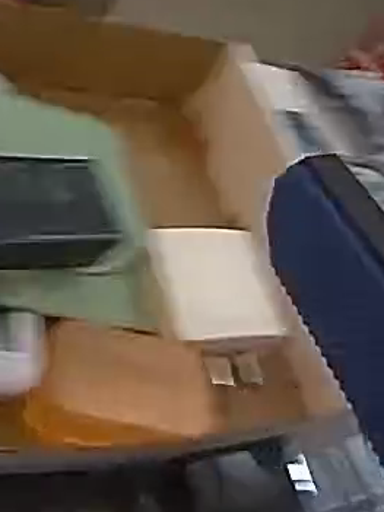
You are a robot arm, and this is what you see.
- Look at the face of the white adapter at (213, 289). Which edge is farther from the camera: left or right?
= Right
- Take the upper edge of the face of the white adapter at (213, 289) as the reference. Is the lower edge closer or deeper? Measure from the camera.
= Closer
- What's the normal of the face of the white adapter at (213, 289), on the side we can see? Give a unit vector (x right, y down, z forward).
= (0.48, -0.56, -0.68)
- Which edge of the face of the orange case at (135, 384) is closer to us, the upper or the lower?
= Lower
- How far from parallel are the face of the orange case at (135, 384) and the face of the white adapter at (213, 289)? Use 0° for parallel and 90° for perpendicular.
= 2 degrees
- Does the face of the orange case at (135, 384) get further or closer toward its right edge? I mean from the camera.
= Further
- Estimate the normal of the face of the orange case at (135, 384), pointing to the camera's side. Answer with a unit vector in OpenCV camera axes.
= (0.47, -0.58, -0.67)
